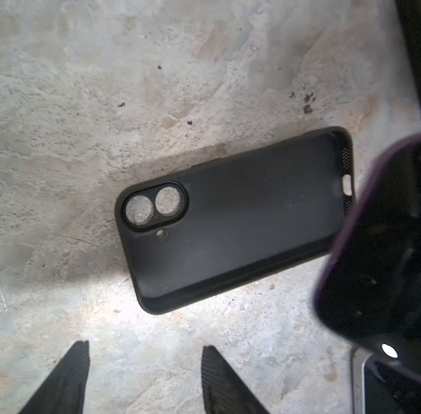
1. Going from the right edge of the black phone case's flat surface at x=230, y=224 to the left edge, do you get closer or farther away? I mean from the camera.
Closer.
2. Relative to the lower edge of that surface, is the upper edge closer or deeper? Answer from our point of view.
Closer.
